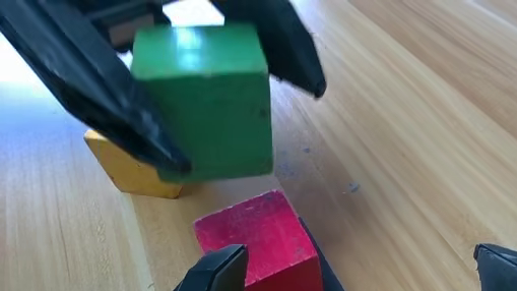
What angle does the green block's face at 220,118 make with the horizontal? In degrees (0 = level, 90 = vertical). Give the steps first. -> Normal (right, down, forward): x=0.13, y=0.53, z=-0.84
Up: x=-0.19, y=-0.77, z=-0.61
Result: 86 degrees
